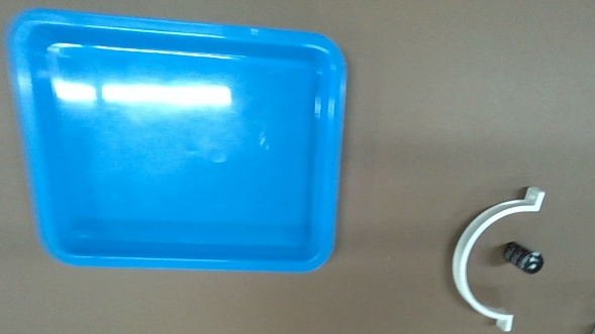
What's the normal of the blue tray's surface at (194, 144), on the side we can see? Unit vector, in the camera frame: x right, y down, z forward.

x=0.03, y=0.12, z=-0.99

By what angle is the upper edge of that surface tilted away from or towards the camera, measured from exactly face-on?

Towards the camera by 4°.

